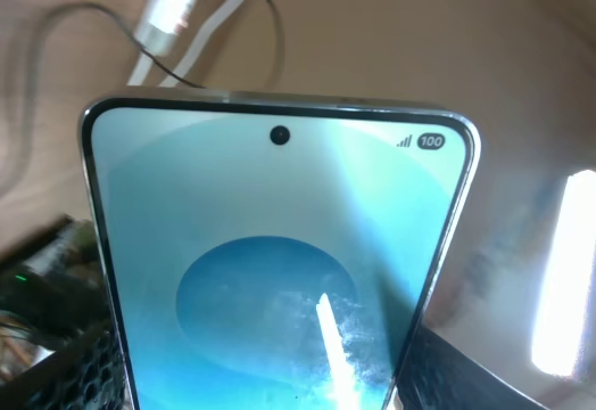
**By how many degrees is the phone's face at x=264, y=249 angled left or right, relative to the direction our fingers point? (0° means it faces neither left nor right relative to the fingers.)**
1 degree left.

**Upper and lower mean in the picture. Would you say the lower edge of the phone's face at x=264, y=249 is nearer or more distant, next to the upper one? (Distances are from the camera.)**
More distant.

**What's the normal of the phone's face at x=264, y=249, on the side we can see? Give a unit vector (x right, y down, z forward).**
x=0.07, y=0.41, z=-0.91

